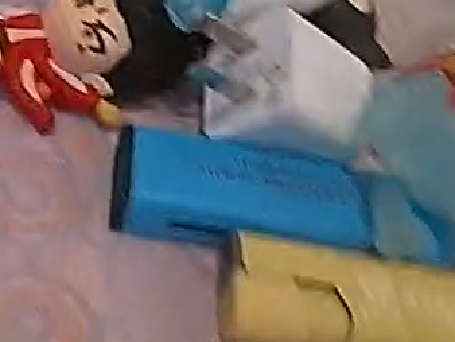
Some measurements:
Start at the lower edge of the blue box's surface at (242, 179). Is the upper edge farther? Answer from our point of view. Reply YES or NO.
YES
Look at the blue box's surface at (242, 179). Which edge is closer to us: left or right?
left
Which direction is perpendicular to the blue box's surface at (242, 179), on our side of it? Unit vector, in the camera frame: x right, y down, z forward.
[0.27, -0.66, -0.70]
